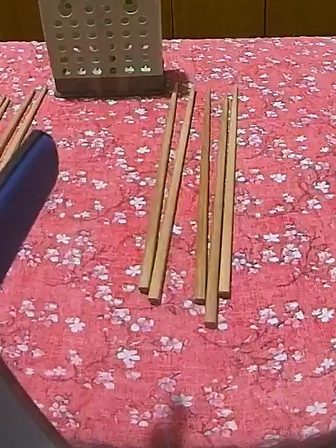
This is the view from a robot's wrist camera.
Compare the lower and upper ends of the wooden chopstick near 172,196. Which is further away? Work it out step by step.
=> Ends: upper 194,87; lower 153,304
Axis, lower to upper (right, down, forward): [0.15, -0.76, 0.63]
Result: upper
